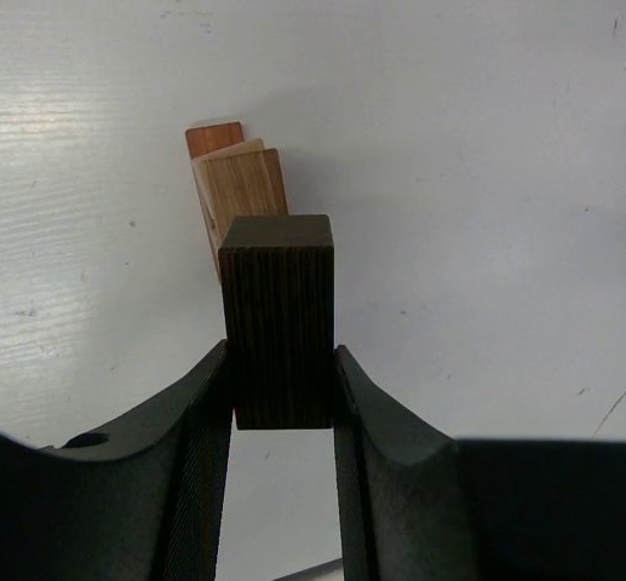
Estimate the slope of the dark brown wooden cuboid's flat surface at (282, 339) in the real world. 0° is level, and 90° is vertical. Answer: 16 degrees
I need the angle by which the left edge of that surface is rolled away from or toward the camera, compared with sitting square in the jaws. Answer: toward the camera by 4 degrees
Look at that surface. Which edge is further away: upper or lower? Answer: the lower edge
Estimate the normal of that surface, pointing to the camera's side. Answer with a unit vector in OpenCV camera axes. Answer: (0.07, 0.40, -0.91)
